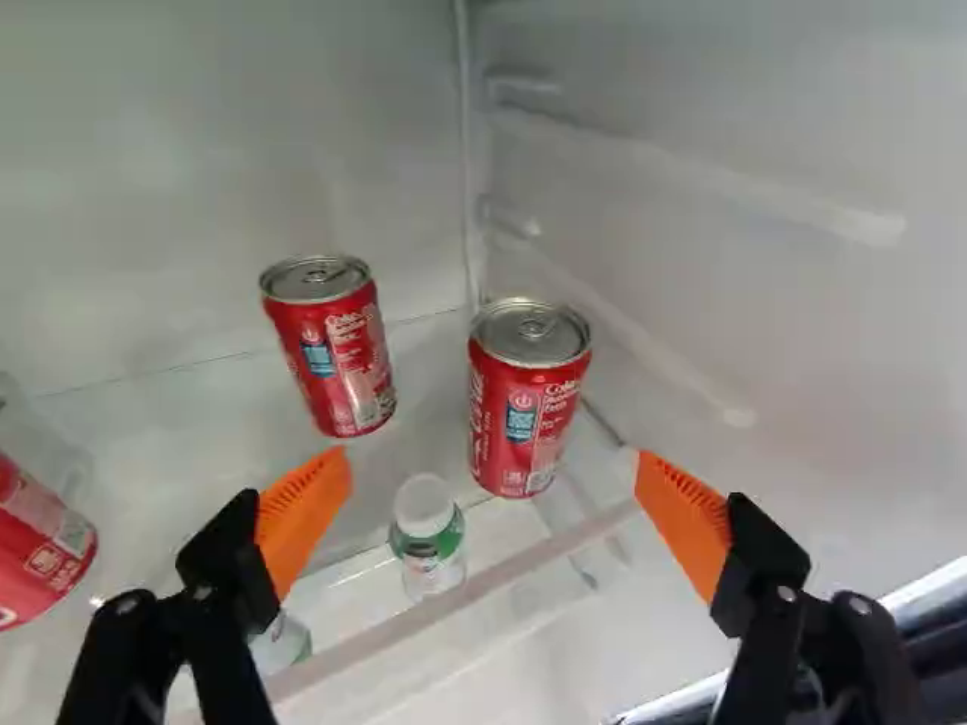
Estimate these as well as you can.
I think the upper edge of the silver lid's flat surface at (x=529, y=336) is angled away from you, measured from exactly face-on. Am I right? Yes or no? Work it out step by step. Normal (right, down, forward): [-0.04, -0.77, -0.64]
Result: Yes.
